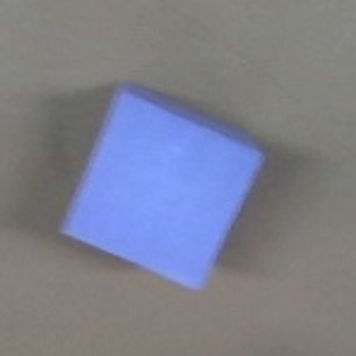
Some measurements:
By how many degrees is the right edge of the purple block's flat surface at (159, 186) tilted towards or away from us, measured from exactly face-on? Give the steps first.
Normal (right, down, forward): (0.03, 0.15, -0.99)
Result: Away from us by 1°
